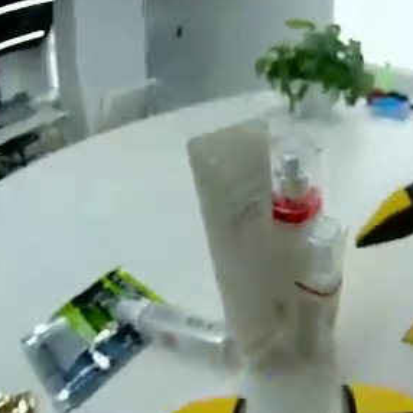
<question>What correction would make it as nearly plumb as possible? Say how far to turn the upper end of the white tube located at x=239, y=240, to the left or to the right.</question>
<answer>Turn it to the right by 2 deg</answer>
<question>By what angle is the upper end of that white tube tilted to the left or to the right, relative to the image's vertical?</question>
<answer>To the left by 7 deg</answer>
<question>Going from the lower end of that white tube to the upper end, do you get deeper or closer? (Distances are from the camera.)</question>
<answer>Closer</answer>
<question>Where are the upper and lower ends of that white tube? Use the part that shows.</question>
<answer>x=227, y=123 and x=256, y=356</answer>
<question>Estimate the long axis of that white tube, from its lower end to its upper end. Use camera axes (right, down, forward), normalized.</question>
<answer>(-0.15, -0.89, -0.44)</answer>
